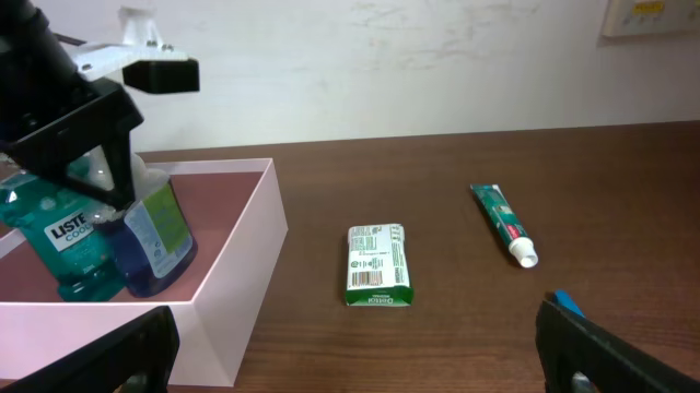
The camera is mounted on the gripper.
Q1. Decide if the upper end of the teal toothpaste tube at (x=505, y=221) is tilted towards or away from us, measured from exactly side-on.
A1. Away.

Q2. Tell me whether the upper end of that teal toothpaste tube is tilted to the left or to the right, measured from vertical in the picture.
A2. Left.

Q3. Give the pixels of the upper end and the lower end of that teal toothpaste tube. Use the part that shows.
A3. (x=481, y=179) and (x=532, y=266)

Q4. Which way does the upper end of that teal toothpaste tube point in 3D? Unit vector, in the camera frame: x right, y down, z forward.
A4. (0.04, -0.51, 0.86)

